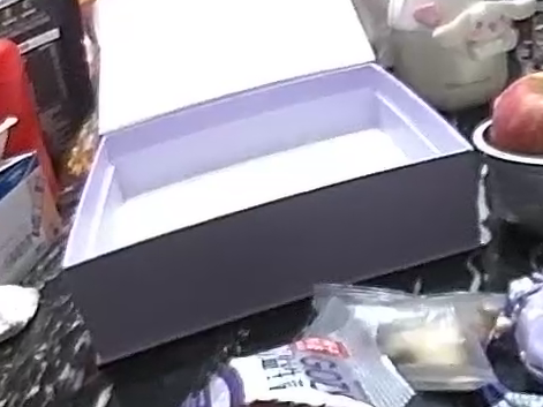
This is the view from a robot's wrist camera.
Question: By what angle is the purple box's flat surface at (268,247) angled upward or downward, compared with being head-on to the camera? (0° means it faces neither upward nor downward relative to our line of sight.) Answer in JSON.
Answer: {"direction": "down", "degrees": 23}

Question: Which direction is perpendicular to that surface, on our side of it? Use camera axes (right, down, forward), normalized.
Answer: x=0.11, y=0.34, z=-0.93

